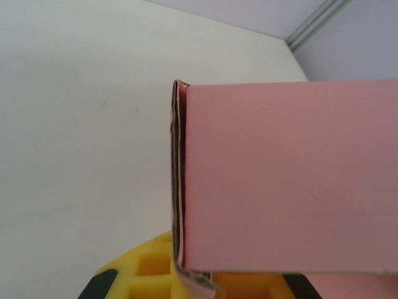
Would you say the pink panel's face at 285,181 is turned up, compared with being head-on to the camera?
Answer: yep
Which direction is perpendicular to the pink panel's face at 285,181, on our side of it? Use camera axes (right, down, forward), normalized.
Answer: [-0.02, -0.27, -0.96]
